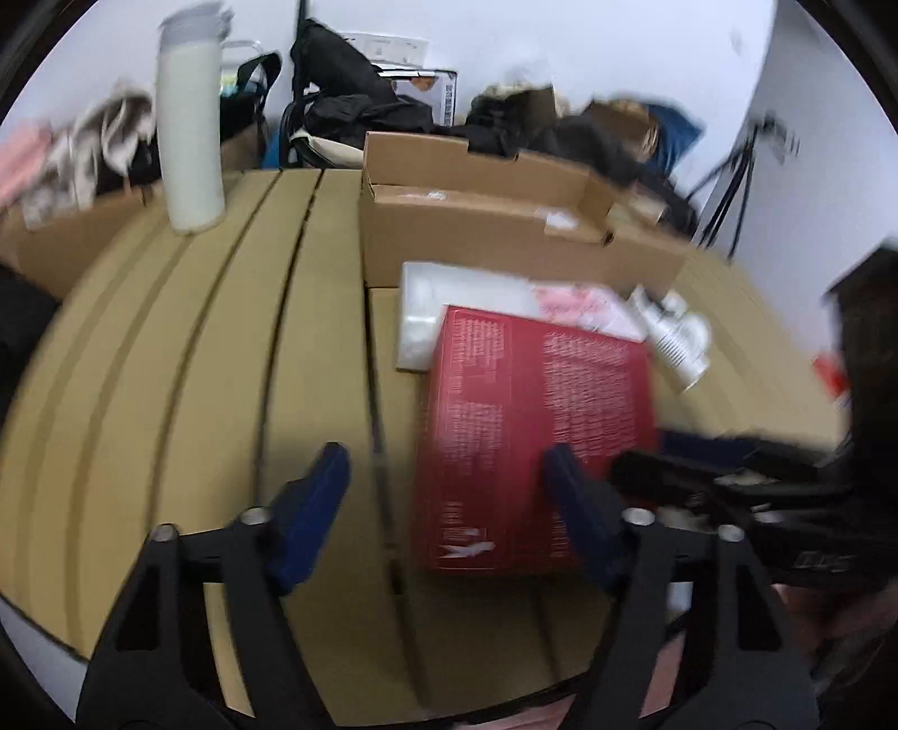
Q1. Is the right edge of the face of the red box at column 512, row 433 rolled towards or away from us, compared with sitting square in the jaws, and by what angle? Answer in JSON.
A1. {"direction": "away", "degrees": 8}

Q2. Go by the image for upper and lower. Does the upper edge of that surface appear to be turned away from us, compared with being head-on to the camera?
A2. yes

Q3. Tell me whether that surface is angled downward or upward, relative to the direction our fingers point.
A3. up

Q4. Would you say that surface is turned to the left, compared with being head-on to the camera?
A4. no

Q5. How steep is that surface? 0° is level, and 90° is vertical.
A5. 19 degrees

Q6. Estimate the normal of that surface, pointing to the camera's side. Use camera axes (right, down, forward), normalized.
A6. [0.16, -0.37, -0.92]

